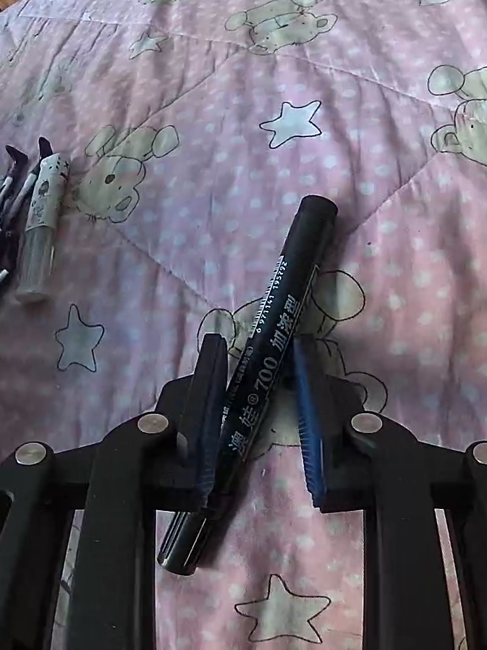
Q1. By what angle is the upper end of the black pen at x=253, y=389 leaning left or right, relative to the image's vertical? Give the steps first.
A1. Ends: upper x=319, y=195; lower x=181, y=575
Result: right by 20 degrees

